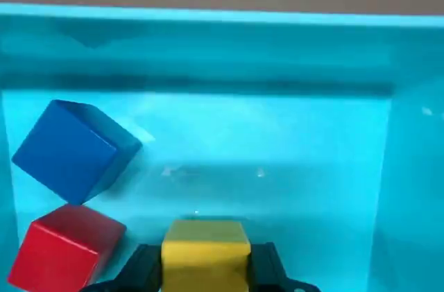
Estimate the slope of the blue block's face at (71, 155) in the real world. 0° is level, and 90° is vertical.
1 degree

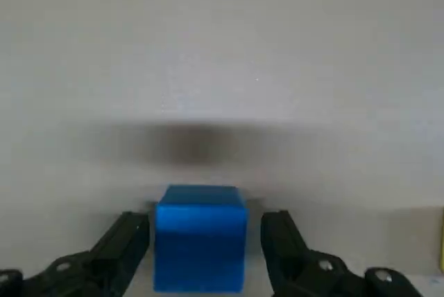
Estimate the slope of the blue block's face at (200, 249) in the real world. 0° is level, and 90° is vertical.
2 degrees

